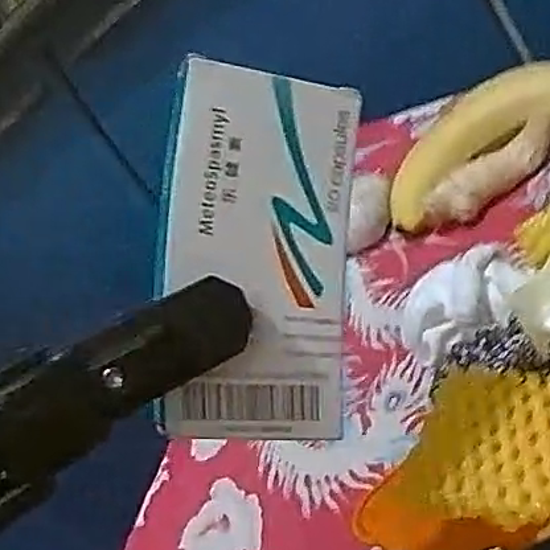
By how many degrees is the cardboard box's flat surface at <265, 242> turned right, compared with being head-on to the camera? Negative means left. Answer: 13
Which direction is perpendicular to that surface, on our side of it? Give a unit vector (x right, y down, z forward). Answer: x=0.23, y=0.02, z=-0.97
